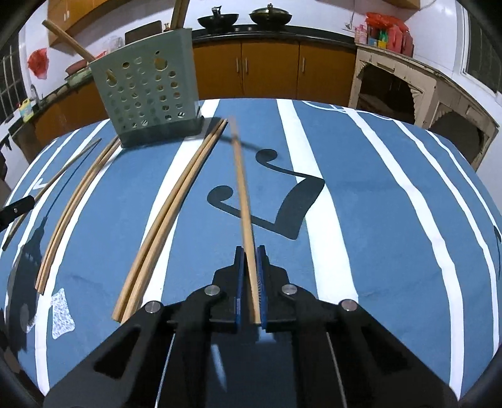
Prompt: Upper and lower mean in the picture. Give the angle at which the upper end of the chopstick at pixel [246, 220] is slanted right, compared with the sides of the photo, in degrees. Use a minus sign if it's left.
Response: -7

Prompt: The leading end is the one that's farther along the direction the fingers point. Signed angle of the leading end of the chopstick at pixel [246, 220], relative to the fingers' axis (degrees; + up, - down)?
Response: 34

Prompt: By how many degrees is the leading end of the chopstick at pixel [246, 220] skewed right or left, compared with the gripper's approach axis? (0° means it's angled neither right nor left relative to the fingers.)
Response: 8 deg left

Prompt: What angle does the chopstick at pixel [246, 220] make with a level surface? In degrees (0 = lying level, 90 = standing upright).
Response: 2 deg

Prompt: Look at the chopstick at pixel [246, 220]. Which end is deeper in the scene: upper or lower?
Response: upper

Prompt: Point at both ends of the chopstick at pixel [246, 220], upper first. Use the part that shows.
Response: [234, 116] and [259, 324]

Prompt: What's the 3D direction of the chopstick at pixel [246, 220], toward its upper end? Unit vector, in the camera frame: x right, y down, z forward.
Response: [-0.11, -0.75, 0.66]

